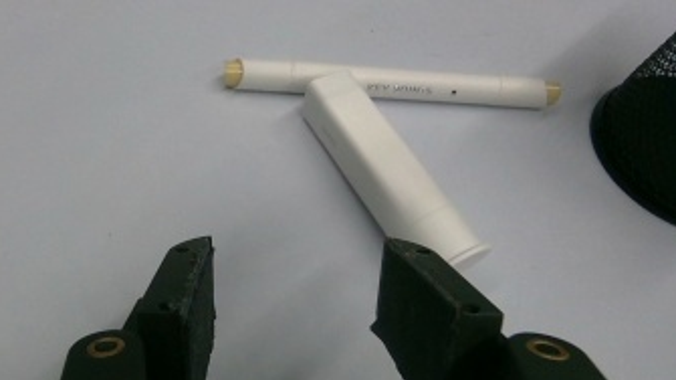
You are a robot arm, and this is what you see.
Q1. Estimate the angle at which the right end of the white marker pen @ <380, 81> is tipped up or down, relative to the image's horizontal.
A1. 5 deg down.

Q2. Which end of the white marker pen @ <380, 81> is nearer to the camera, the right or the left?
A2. Left.

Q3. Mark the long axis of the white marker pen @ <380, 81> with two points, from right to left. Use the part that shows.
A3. <559, 98> and <225, 67>

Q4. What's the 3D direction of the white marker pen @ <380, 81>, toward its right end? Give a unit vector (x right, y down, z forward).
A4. (0.98, 0.09, 0.20)

